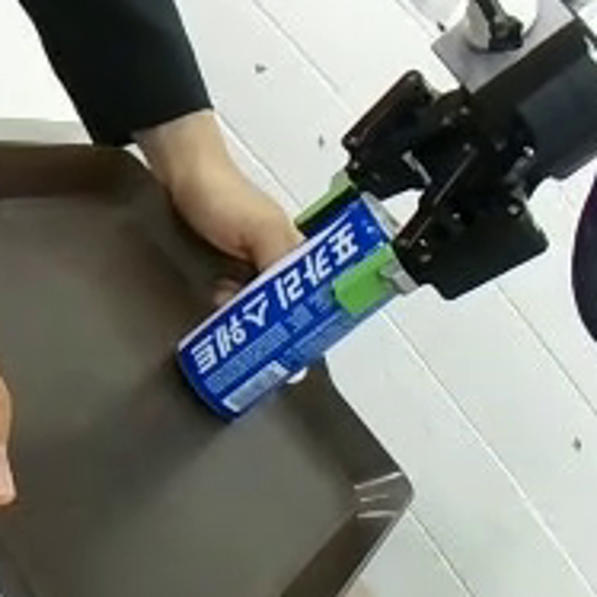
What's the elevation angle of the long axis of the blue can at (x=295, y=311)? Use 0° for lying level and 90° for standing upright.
88°

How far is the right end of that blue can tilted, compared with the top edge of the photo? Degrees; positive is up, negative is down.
38

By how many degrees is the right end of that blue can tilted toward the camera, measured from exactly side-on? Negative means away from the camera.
20

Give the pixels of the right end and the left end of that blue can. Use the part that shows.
(x=396, y=231) and (x=193, y=390)

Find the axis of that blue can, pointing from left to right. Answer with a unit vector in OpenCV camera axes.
(0.74, -0.59, -0.33)

